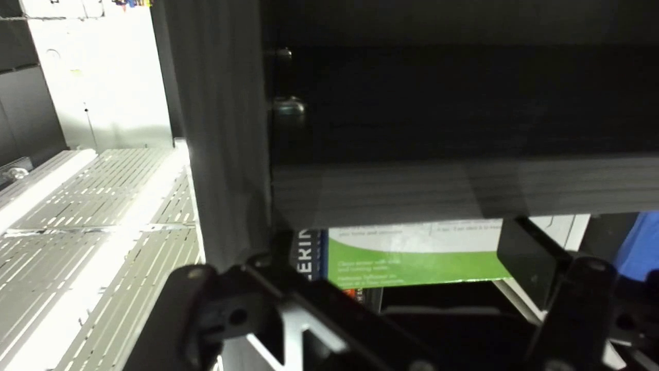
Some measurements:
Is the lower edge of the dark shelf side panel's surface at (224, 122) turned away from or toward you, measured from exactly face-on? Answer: away
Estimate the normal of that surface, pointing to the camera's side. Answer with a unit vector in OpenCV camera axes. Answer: (0.11, 0.46, -0.88)
